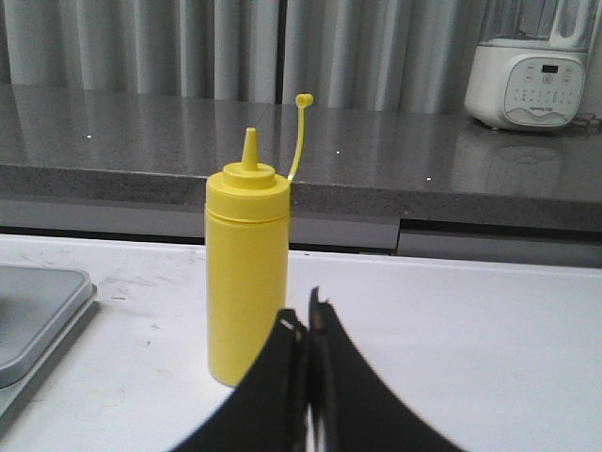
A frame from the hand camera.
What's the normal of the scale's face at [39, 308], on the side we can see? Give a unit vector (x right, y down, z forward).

x=0.08, y=-0.91, z=-0.40

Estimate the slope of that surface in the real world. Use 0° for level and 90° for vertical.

2 degrees

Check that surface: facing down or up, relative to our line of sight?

up

